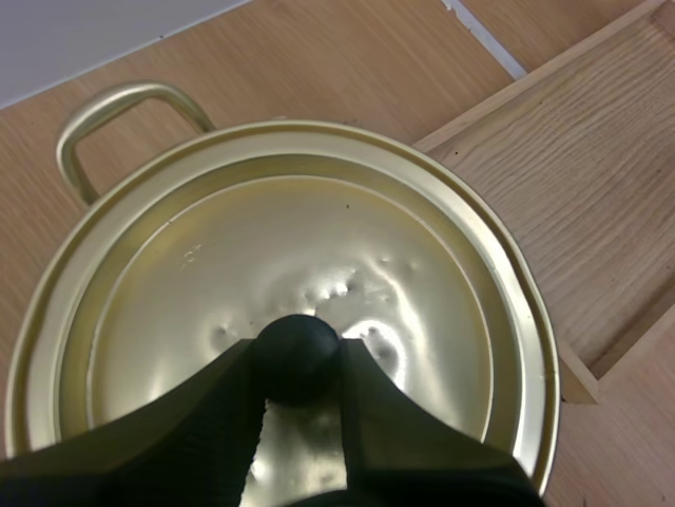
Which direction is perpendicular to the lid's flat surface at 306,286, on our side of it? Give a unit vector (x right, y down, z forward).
x=0.08, y=-0.20, z=-0.98
